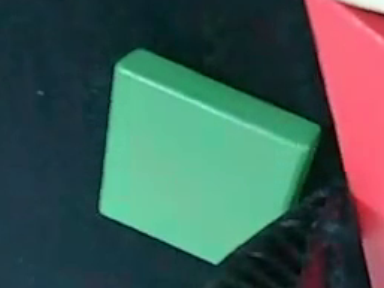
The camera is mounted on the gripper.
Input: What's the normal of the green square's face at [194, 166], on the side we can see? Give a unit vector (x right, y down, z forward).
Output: (-0.46, 0.50, -0.73)
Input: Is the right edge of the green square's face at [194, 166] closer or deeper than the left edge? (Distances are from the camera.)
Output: Closer.
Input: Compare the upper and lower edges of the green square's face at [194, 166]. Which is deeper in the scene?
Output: Lower.
